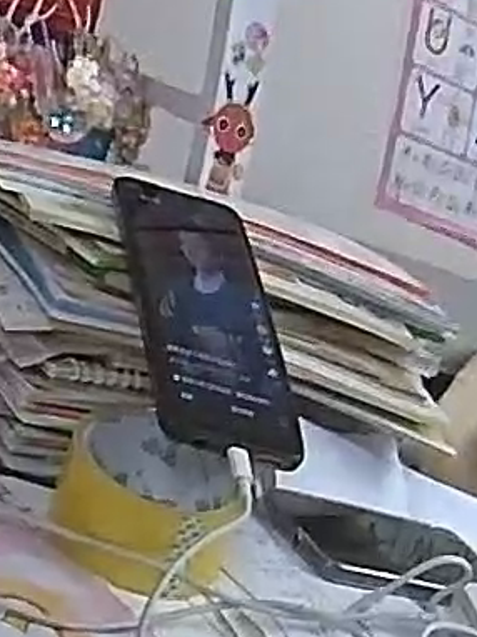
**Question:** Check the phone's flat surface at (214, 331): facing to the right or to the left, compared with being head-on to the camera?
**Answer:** right

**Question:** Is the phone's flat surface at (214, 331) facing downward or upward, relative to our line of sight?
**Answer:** up

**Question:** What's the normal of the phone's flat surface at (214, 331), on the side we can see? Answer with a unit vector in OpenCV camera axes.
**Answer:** (0.44, -0.66, -0.61)

